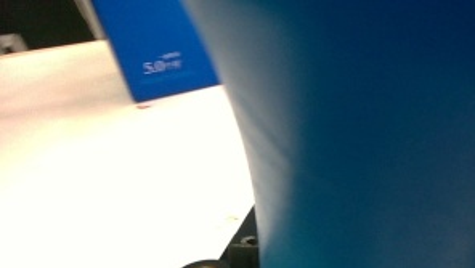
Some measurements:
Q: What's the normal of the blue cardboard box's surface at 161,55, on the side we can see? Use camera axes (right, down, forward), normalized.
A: (0.34, 0.44, -0.83)
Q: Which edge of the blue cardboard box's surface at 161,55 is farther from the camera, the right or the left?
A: The right edge
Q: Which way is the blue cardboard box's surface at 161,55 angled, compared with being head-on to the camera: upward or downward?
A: Downward
